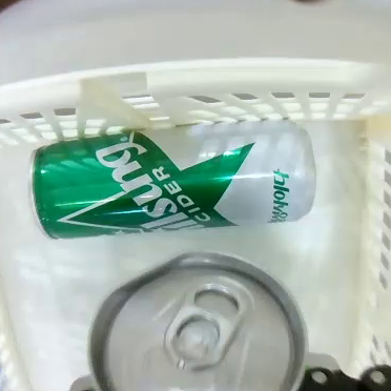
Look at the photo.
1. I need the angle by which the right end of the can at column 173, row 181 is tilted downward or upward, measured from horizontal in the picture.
upward by 5 degrees
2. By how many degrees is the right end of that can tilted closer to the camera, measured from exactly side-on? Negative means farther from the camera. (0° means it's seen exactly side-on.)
4
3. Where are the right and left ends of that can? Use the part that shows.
column 315, row 170 and column 32, row 196
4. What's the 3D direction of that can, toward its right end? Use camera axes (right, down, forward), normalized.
x=1.00, y=-0.08, z=-0.01
